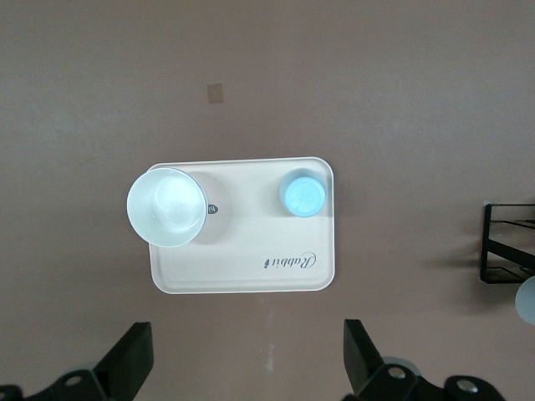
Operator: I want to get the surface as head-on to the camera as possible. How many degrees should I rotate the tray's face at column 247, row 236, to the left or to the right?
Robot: turn it to the right by 6°
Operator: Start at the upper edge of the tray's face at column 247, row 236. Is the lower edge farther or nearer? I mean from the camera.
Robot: farther
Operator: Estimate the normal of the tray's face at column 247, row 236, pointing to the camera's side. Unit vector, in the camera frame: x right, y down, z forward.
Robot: [-0.05, 0.12, -0.99]
